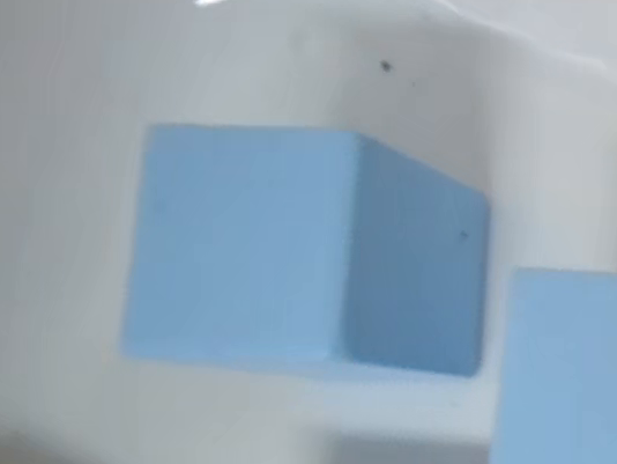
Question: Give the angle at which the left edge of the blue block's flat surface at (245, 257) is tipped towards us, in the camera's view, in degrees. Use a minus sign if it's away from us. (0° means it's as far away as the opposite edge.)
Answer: -43

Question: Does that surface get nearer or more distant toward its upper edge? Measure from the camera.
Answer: more distant

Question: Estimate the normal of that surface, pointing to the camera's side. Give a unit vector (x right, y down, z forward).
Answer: (-0.64, -0.19, -0.74)

